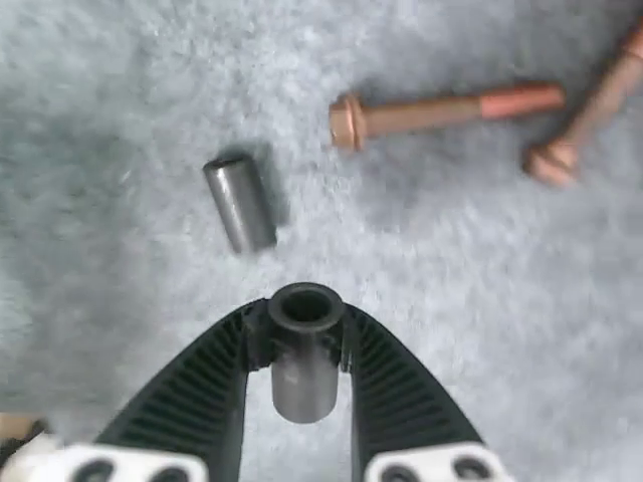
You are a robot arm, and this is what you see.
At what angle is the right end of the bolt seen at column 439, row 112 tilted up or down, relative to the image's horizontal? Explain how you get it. Ends: right column 564, row 95; left column 330, row 127
Result: up by 8°
